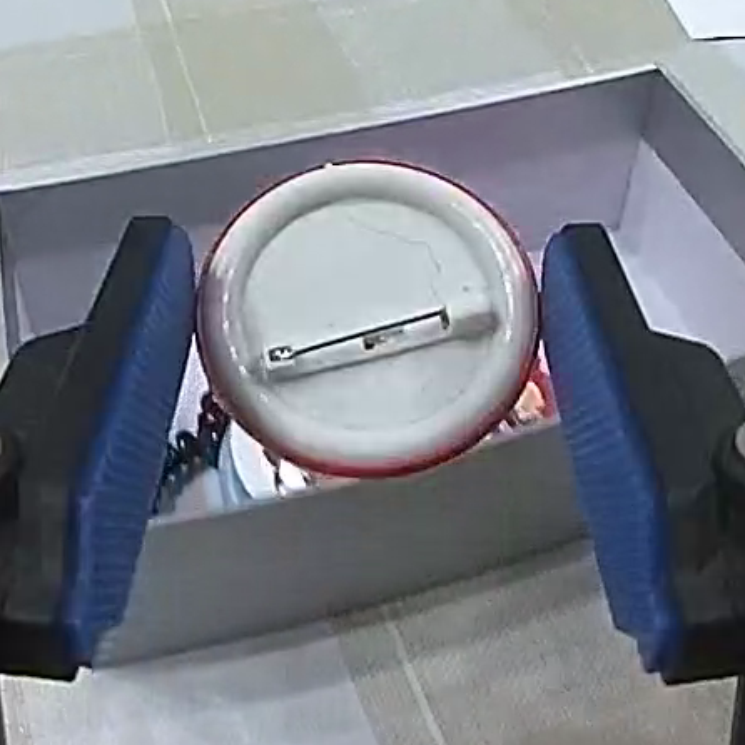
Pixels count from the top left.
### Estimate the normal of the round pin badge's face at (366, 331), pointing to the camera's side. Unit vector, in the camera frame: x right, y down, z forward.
[0.05, -0.23, -0.97]

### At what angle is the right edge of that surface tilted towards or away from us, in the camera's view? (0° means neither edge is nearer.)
3 degrees away

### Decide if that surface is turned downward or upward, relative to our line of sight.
Up

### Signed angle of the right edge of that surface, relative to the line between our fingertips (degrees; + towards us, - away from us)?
-2

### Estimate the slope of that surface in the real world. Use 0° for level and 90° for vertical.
23 degrees

